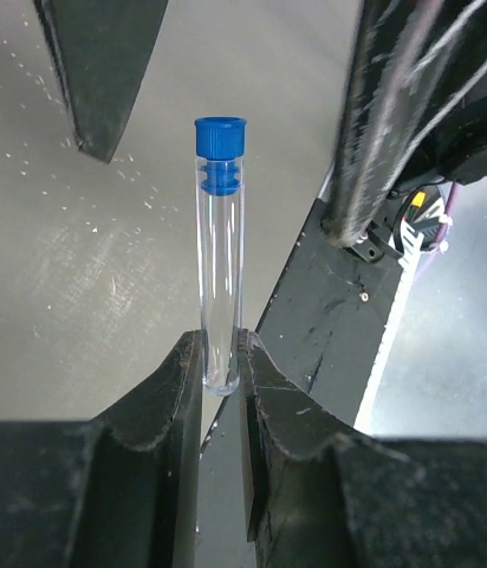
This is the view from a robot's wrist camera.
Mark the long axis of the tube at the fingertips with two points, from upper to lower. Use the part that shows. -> 222,117 and 219,395
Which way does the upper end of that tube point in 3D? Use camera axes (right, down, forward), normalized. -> [0.03, -0.87, -0.49]
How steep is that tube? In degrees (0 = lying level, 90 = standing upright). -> 34°
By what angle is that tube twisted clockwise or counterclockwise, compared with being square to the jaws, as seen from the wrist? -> clockwise by 1°
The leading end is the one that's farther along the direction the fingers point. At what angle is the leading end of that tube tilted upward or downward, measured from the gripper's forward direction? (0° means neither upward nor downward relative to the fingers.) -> upward by 70°
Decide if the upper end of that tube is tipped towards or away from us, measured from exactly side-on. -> towards us
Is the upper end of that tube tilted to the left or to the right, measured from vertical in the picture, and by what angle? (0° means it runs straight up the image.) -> to the right by 1°
